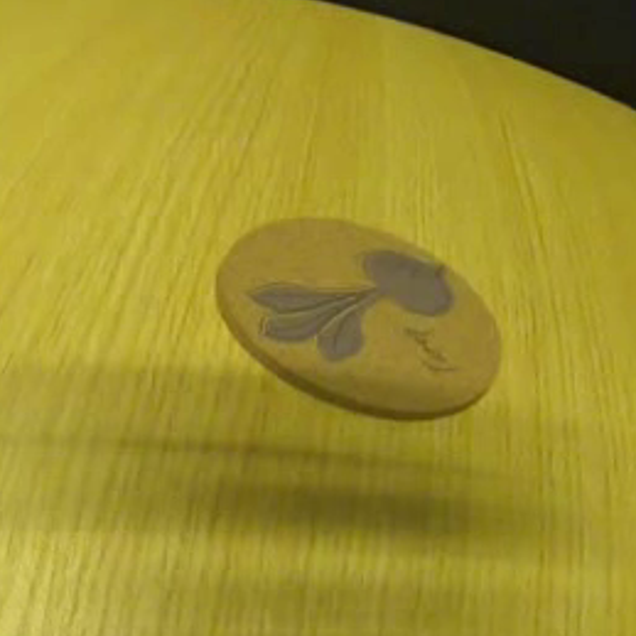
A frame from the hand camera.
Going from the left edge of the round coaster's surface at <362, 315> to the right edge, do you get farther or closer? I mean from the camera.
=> farther
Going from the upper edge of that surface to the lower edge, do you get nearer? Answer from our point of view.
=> yes
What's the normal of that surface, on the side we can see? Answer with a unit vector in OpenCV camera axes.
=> x=0.32, y=-0.68, z=-0.66
